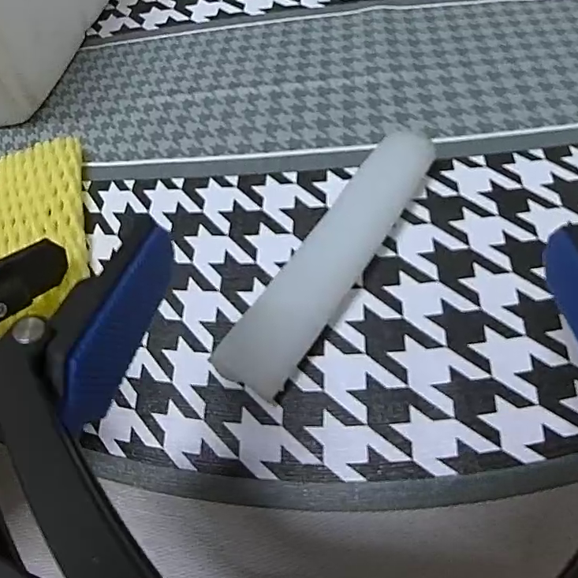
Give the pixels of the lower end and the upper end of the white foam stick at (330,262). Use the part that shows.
(232,385) and (423,134)

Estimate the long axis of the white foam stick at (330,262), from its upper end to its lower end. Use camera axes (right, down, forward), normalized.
x=-0.60, y=0.77, z=-0.22

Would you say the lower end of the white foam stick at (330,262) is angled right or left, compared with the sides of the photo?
Left.

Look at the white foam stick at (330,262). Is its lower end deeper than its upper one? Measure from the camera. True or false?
False.

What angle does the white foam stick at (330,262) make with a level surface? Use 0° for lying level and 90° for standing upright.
0°.

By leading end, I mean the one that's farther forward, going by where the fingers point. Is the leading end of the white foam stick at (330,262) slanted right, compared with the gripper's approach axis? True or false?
True.

